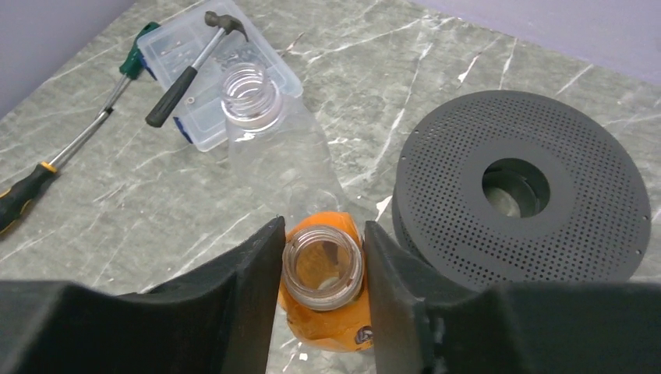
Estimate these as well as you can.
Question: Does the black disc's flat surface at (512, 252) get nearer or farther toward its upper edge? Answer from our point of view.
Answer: farther

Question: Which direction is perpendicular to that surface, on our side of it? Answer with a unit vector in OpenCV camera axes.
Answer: [-0.10, -0.40, -0.91]

